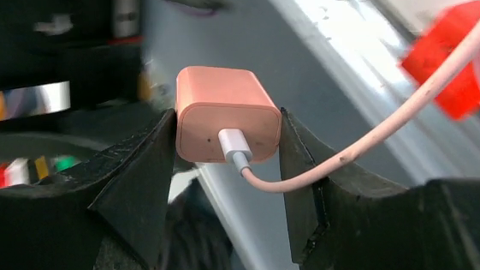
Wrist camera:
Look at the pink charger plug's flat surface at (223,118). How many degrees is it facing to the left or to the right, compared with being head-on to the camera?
8° right

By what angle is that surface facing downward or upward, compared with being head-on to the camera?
24° down

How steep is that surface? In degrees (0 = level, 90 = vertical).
64°

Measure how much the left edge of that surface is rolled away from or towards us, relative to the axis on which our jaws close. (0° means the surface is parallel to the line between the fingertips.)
11° towards

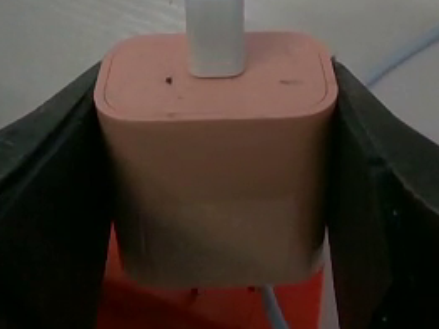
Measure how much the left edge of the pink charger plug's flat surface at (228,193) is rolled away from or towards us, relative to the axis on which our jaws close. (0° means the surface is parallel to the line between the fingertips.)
1° towards

